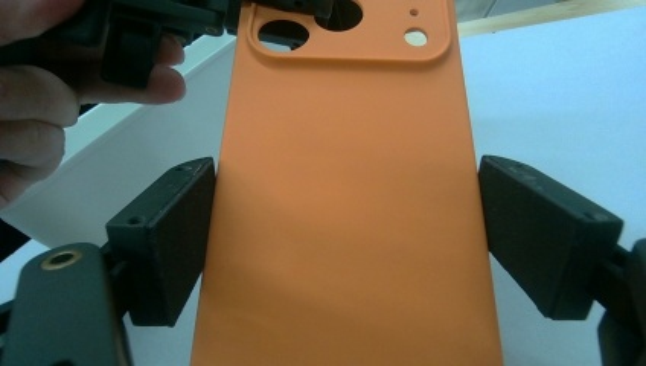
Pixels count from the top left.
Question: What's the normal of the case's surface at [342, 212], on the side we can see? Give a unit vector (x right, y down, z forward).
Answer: x=-0.01, y=-0.39, z=-0.92

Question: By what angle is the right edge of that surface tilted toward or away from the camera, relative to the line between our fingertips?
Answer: toward by 1°

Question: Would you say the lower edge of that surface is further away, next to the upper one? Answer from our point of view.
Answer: no

